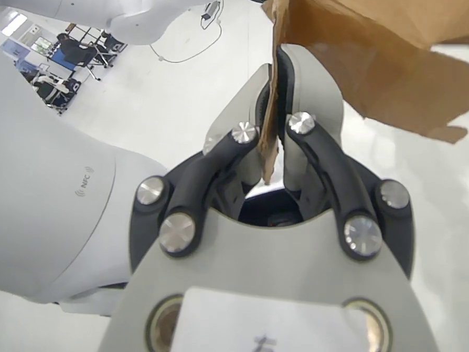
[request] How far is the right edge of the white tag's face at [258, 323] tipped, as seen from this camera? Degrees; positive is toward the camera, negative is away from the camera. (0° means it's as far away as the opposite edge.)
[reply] 3
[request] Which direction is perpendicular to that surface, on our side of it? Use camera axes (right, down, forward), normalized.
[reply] x=-0.12, y=-0.49, z=-0.86
